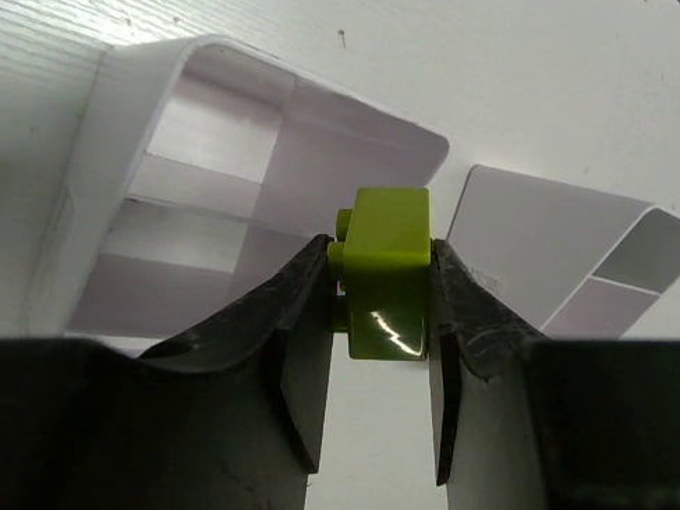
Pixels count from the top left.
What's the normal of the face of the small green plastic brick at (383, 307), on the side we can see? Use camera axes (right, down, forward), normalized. x=-0.11, y=0.56, z=-0.82
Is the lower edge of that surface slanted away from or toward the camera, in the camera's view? Away
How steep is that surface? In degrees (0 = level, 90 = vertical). 39°
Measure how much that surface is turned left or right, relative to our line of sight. Left by 3°
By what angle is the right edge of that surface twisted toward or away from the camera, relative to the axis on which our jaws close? 0°
